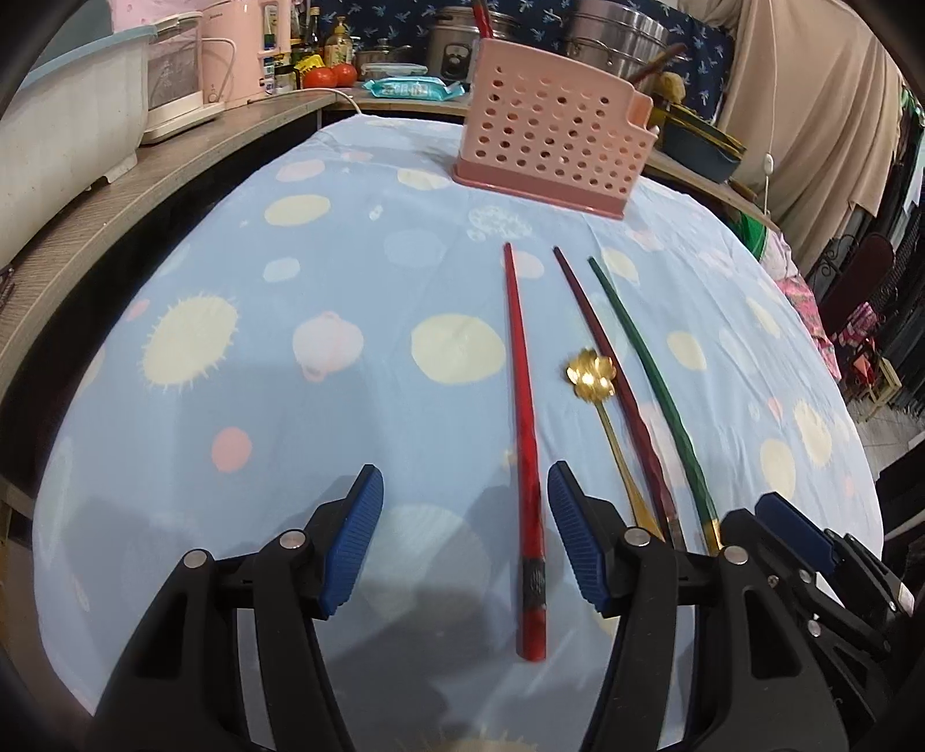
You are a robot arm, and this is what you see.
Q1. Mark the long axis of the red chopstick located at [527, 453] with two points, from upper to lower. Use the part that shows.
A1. [506, 242] and [532, 661]

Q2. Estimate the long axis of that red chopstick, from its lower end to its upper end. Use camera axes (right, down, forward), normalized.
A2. x=0.03, y=-0.79, z=0.62

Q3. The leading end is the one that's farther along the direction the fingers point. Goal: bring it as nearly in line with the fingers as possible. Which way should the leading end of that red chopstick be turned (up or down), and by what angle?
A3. Turn it down by 37 degrees

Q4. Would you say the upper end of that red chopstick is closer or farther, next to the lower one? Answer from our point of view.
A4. Farther

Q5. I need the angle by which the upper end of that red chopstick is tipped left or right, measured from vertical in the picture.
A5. Left by 4 degrees

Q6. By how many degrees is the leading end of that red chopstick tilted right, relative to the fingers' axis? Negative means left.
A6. 2

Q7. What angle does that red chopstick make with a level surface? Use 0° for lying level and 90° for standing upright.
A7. 1 degree

